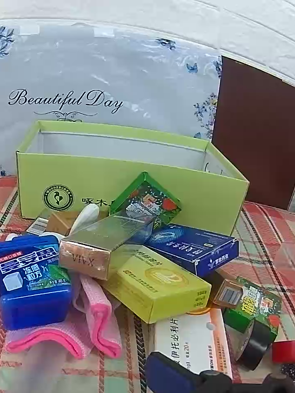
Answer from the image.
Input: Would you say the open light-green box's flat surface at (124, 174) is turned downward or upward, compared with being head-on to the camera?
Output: Down
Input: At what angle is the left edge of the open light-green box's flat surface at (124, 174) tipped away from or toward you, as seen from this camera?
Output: 5° toward
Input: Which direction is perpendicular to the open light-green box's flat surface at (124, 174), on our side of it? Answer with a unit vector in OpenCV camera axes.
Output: x=0.14, y=0.48, z=-0.87
